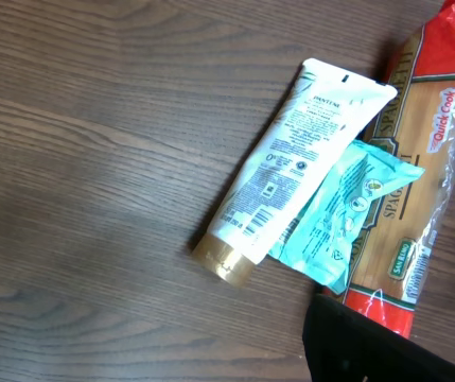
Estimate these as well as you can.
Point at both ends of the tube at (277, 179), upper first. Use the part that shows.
(353, 70) and (212, 272)
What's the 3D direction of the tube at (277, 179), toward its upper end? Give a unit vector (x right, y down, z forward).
[0.54, -0.79, 0.30]
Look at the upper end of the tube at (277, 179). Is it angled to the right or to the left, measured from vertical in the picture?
right
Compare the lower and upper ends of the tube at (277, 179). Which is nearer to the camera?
lower
